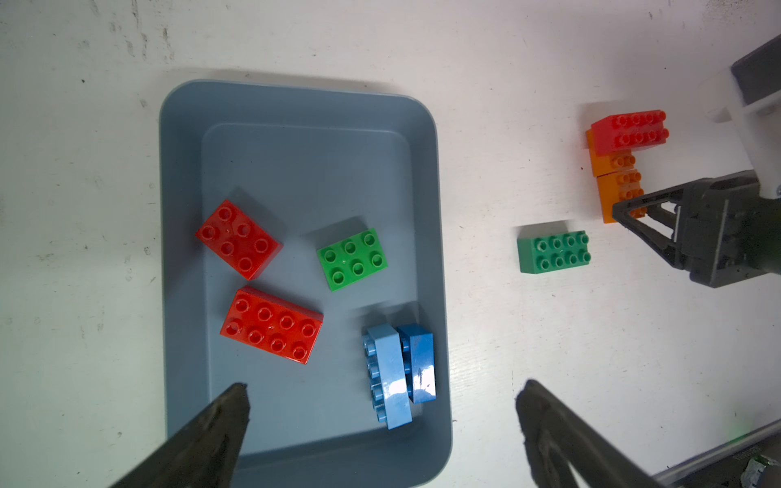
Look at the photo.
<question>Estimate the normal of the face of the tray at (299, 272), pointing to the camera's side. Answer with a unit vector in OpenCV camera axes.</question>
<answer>[0.24, -0.03, -0.97]</answer>
